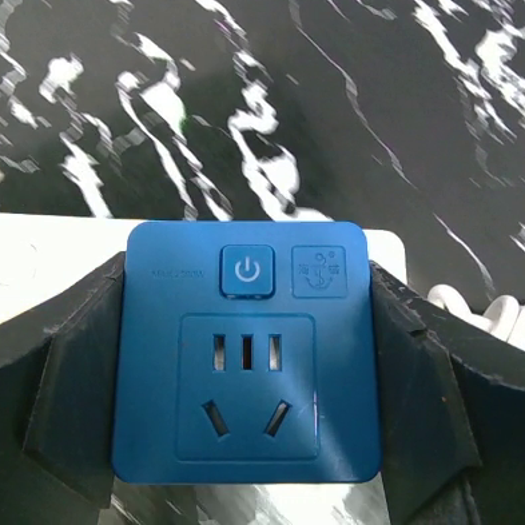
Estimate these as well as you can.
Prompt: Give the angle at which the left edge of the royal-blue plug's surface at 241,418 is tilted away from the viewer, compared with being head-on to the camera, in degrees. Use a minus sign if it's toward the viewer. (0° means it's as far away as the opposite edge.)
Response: 0

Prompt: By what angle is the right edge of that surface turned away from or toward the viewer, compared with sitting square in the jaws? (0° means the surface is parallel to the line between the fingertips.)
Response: 1 degree away from the viewer.

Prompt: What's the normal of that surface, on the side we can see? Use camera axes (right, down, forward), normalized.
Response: [0.04, -0.26, -0.96]

